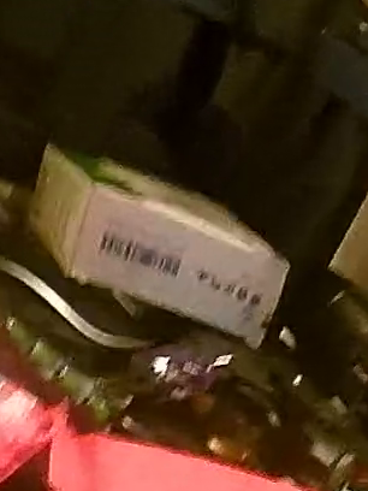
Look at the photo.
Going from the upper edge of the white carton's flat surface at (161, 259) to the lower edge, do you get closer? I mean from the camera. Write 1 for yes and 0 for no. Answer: 0
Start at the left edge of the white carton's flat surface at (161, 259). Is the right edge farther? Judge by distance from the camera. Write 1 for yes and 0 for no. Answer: 1
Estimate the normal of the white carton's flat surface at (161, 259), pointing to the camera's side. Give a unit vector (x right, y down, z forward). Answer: x=0.38, y=0.29, z=-0.88
